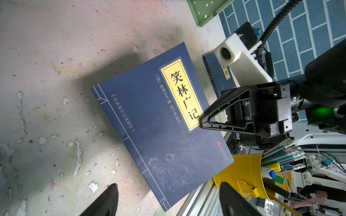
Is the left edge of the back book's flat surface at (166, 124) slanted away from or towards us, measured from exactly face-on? towards us
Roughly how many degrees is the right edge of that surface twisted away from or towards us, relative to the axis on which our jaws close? 16° away from us
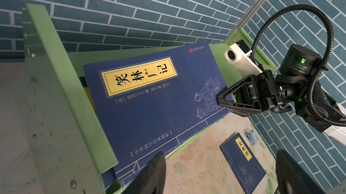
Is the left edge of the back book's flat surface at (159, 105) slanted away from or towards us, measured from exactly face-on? towards us
